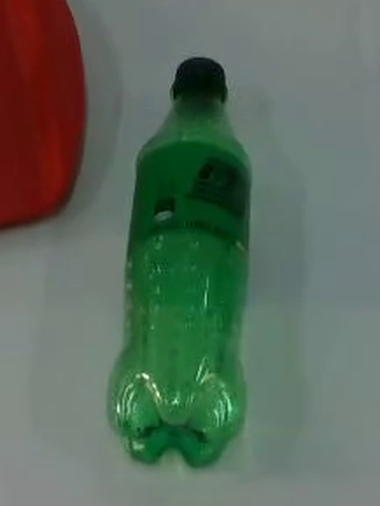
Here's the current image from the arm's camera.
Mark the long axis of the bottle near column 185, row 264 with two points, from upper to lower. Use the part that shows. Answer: column 205, row 59 and column 167, row 463
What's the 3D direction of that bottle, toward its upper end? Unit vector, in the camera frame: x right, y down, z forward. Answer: x=0.07, y=-0.80, z=0.60
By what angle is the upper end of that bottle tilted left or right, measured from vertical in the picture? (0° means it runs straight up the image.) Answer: right by 5°
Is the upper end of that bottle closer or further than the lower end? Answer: further
